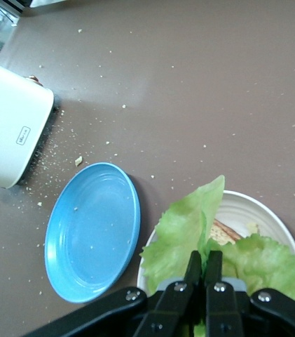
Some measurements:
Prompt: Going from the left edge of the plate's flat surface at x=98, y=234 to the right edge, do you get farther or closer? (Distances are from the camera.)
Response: Closer.

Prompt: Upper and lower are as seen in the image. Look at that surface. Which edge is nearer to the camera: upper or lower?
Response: Lower.

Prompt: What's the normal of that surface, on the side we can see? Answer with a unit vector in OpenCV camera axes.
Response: [-0.68, -0.29, -0.67]

